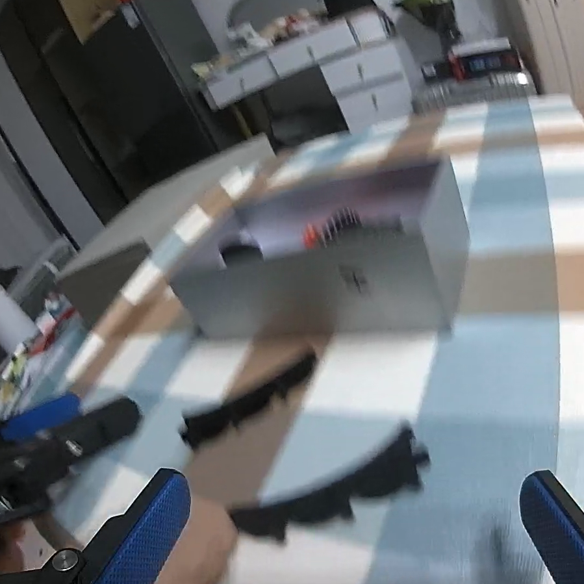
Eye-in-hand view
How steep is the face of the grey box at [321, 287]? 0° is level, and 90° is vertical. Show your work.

Normal (right, down, forward): (-0.41, 0.63, -0.66)
Up: (-0.45, -0.76, -0.48)
Result: 89°.

